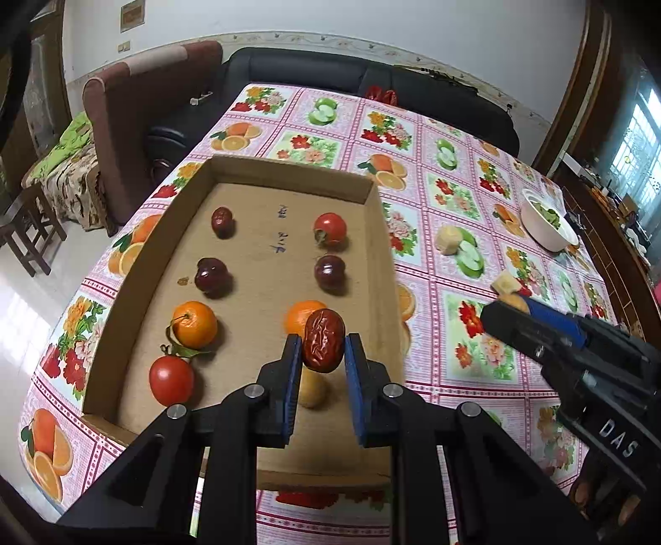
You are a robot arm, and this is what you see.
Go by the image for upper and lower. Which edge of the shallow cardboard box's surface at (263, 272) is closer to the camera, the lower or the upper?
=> lower
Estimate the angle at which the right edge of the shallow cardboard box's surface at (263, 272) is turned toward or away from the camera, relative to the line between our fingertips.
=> away by 8°
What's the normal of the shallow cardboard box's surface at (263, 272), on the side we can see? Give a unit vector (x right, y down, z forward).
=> x=0.19, y=-0.60, z=-0.78
